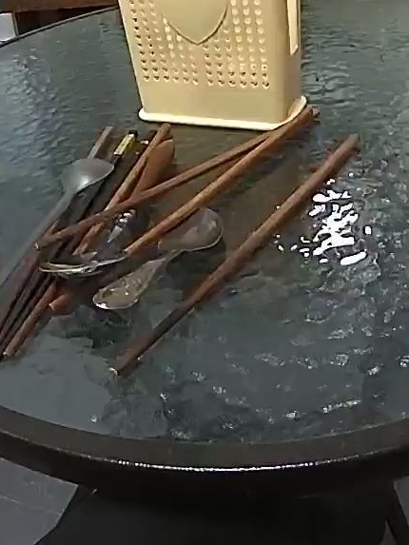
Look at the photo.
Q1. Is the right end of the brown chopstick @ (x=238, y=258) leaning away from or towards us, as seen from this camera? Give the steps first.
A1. Ends: right (x=358, y=136); left (x=112, y=372)
Axis, left to right (right, down, forward): x=0.62, y=-0.58, z=0.52
Result: away

